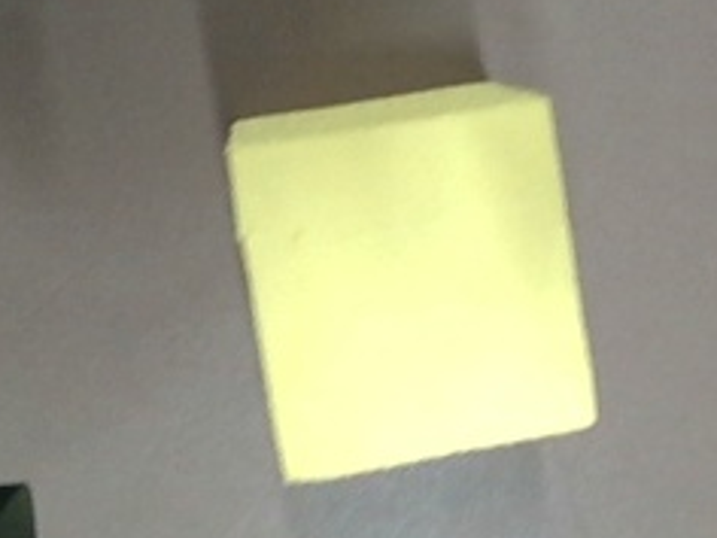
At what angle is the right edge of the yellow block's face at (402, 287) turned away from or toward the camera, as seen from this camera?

5 degrees away

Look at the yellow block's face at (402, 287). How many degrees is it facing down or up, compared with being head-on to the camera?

12 degrees down

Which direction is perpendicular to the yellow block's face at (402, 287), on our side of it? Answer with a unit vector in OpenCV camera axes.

(0.05, 0.19, -0.98)

